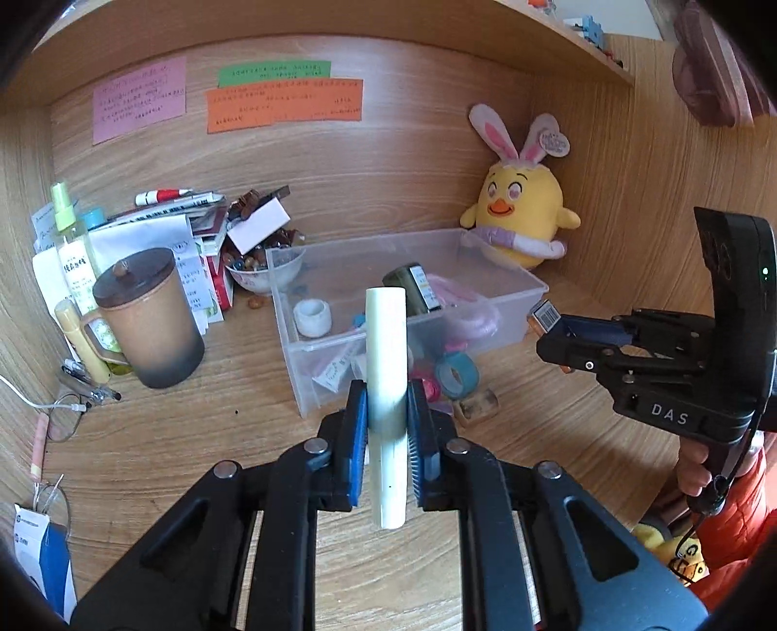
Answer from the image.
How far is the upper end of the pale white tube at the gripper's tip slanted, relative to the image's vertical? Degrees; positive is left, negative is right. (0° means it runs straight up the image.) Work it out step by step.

Ends: upper (384,287); lower (390,528)
Result: 1

